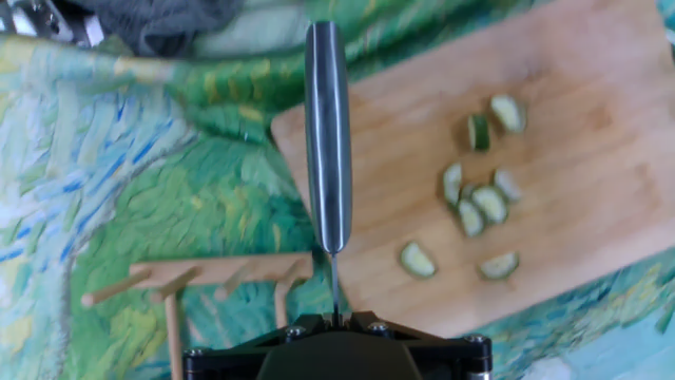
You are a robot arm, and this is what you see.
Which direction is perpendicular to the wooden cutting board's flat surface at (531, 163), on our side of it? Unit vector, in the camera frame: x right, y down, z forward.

x=-0.02, y=0.03, z=-1.00

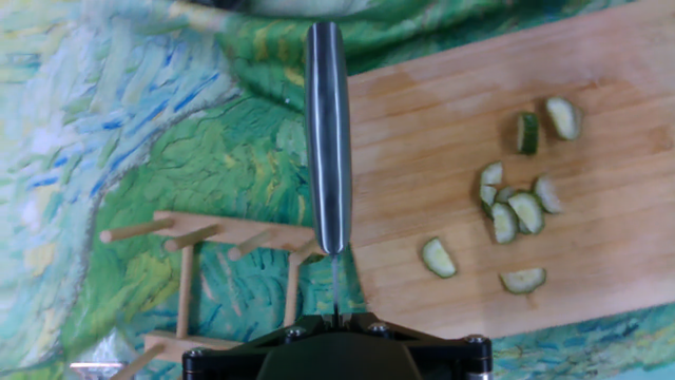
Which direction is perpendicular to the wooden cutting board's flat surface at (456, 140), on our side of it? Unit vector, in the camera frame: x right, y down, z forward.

x=-0.16, y=0.06, z=-0.99

